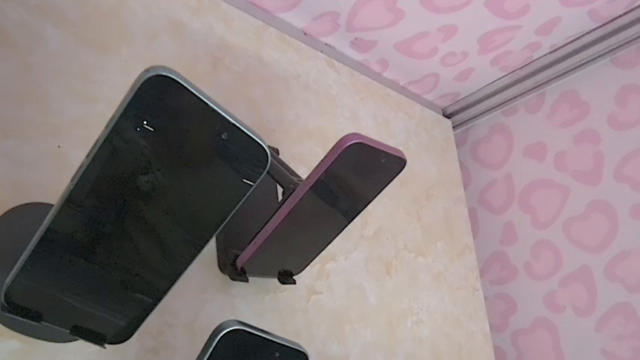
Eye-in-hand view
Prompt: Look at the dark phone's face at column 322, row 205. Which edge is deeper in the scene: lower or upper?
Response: lower

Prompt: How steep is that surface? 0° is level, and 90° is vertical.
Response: 69°

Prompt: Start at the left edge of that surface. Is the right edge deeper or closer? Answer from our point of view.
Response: deeper

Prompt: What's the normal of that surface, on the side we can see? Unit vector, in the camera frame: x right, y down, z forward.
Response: x=0.37, y=0.74, z=-0.56

